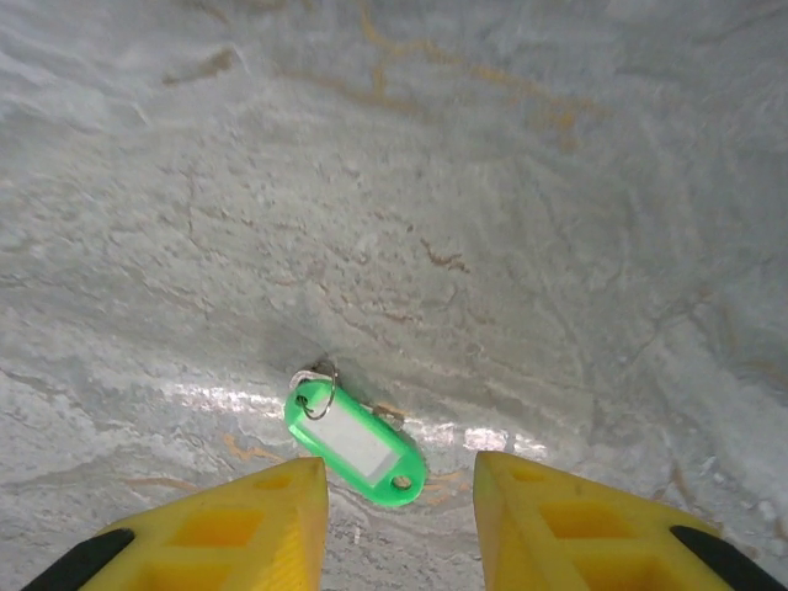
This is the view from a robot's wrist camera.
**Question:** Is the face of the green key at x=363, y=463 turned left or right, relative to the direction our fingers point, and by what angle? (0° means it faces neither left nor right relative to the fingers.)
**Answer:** 7° left

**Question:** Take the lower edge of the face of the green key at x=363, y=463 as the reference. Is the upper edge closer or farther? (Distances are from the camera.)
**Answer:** closer

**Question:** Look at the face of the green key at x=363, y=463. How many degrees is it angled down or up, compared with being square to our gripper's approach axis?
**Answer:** 17° up

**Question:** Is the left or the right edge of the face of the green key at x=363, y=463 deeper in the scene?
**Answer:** left

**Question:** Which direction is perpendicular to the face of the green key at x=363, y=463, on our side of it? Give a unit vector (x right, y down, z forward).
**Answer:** [-0.12, 0.14, -0.98]

